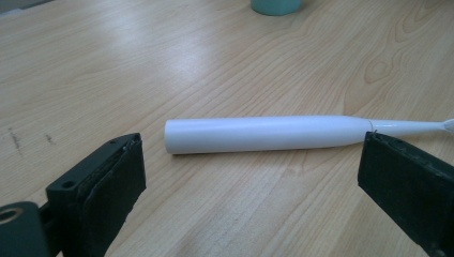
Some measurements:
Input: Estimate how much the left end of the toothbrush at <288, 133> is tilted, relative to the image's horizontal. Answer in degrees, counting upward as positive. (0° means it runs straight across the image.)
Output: -3
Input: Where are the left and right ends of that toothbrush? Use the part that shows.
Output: <165, 138> and <453, 125>
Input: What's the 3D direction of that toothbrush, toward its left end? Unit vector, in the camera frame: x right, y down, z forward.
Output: (-1.00, 0.05, 0.01)
